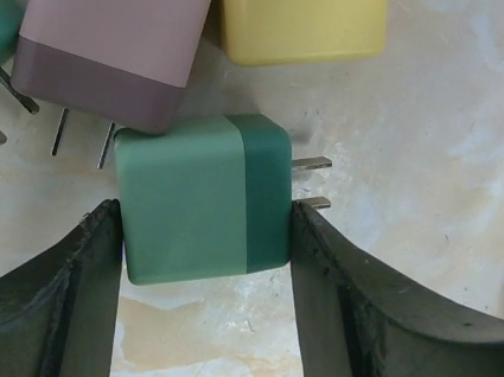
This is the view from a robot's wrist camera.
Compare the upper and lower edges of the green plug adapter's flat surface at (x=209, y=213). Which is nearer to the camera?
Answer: upper
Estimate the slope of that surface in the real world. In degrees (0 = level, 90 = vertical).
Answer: 4°
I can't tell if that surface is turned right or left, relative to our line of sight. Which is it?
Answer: right
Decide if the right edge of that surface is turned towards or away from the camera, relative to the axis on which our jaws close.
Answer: away
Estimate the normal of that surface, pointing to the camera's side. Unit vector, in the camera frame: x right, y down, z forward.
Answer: [0.22, 0.34, -0.91]
